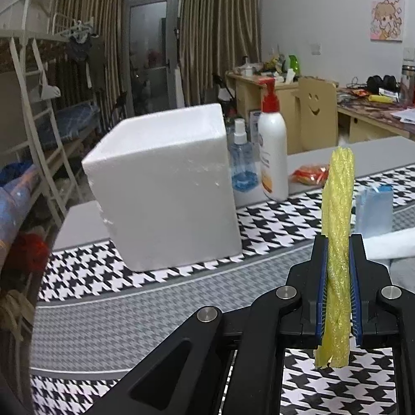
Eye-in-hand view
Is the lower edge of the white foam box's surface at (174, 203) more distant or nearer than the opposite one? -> More distant.
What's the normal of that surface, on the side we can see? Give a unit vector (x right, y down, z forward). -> x=0.03, y=0.54, z=-0.84
